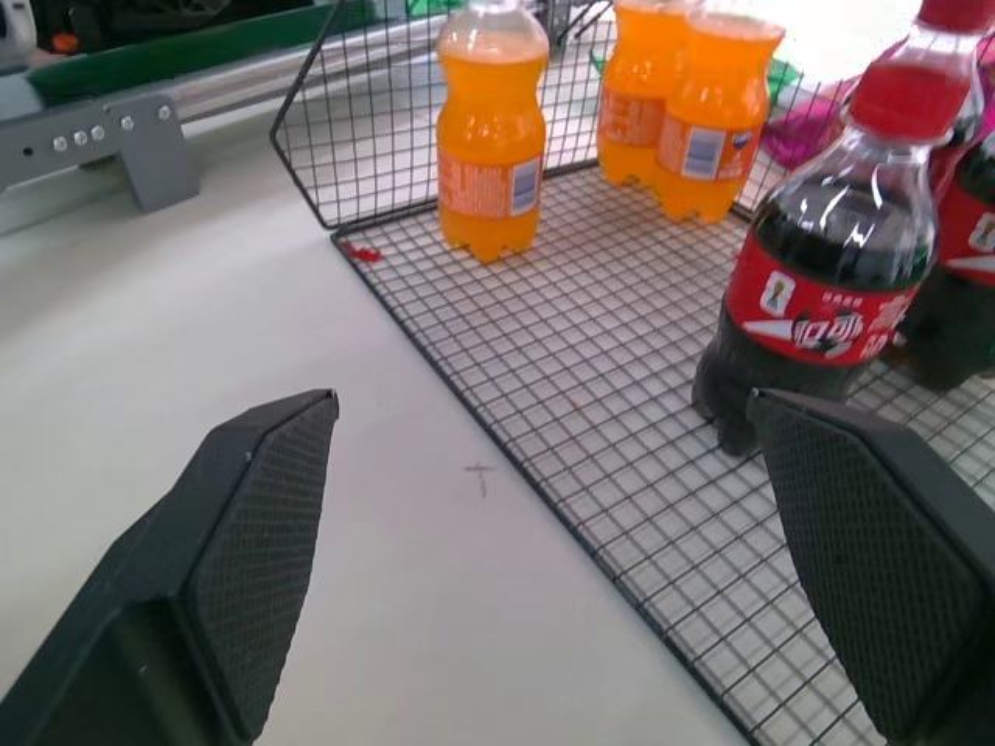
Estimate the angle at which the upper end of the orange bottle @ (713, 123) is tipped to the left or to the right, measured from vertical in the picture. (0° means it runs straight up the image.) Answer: 14 degrees to the right.
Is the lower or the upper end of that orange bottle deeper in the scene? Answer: The lower end.
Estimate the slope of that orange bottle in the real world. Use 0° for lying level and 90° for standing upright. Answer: 86 degrees.
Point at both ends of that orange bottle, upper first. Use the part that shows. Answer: (741, 14) and (689, 220)
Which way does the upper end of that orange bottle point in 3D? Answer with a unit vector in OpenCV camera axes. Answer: [0.04, -0.76, -0.65]
